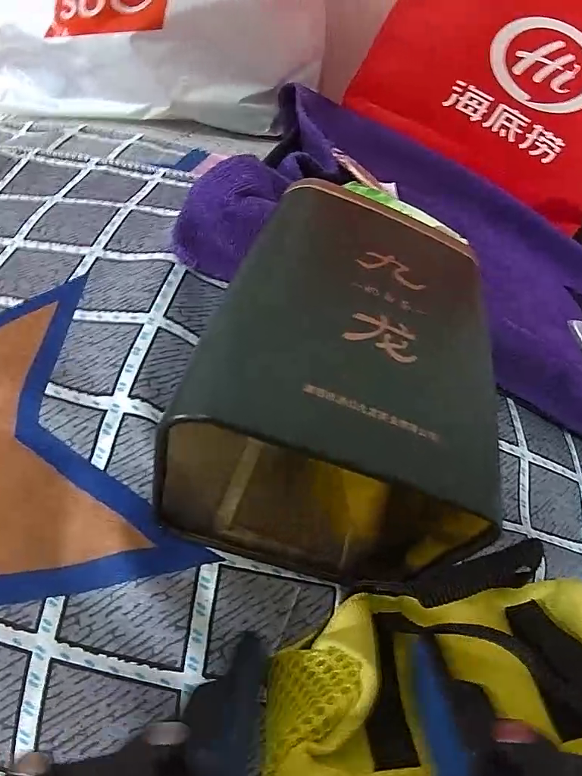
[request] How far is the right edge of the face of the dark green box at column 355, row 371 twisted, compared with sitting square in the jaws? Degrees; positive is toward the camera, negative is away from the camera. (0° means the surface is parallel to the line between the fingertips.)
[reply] -20
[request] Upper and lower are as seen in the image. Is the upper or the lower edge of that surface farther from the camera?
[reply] upper
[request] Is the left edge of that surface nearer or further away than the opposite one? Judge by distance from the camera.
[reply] nearer
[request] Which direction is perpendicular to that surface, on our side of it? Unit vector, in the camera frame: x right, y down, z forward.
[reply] x=0.27, y=-0.60, z=-0.75
